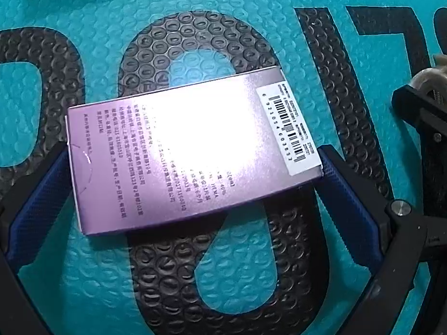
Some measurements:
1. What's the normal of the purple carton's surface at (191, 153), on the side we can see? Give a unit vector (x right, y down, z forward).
[0.14, -0.16, -0.98]
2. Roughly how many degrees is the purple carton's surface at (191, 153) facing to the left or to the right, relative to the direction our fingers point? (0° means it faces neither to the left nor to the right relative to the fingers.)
right by 2°
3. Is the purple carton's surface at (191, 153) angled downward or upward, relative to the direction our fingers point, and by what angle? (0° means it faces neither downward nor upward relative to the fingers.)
up by 45°
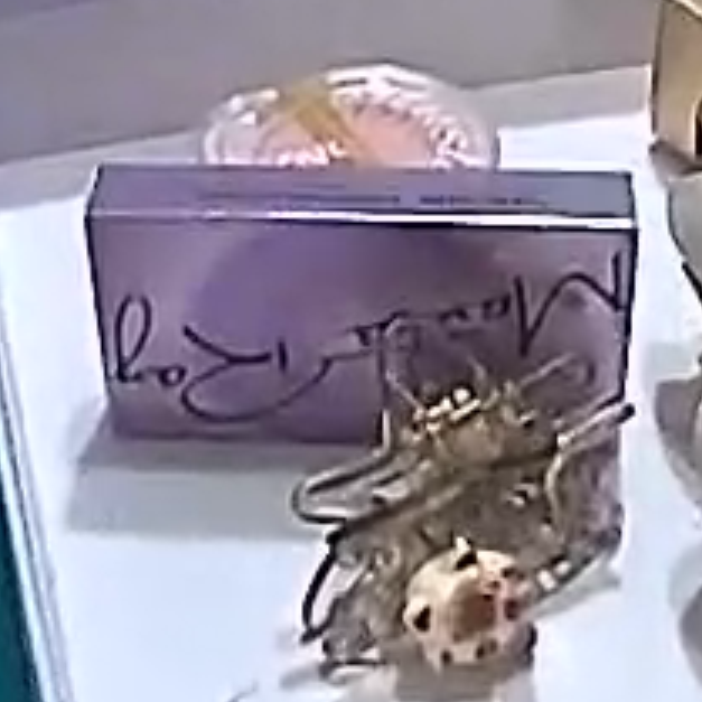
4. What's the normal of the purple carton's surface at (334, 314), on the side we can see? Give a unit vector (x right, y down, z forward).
[-0.04, 0.67, -0.74]
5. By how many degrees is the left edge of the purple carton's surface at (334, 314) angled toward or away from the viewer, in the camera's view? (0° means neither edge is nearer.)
away by 4°
